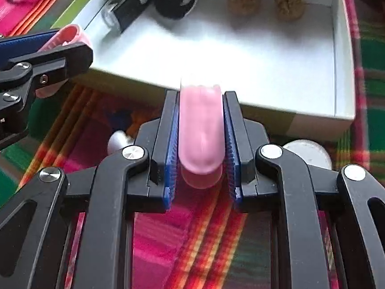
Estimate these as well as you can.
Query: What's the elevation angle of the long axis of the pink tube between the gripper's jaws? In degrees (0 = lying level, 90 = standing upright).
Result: 6°
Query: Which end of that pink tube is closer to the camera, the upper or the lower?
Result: lower
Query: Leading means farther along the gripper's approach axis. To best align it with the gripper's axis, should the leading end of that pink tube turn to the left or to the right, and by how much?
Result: turn it 1° right
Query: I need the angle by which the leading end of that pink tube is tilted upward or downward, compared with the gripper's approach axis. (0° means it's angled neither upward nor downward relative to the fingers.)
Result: 36° up
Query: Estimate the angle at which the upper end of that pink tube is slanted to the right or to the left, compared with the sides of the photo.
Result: 1° left
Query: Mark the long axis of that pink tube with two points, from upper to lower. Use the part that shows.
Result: (x=200, y=85) and (x=203, y=188)
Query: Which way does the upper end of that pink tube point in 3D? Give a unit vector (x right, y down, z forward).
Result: [-0.01, -0.96, 0.27]
